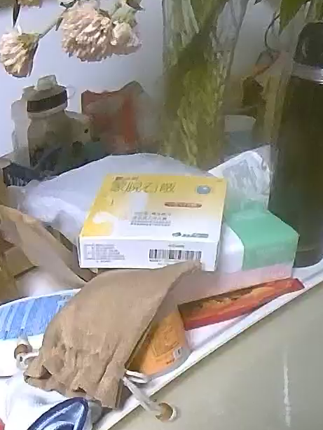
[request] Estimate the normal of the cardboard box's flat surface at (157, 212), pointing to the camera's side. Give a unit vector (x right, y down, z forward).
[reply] x=0.02, y=-0.84, z=-0.54
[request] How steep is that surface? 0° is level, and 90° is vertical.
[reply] 10°.
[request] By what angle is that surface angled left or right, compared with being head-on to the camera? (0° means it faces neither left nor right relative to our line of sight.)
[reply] Right by 2°.
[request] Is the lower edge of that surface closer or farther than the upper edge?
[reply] Closer.
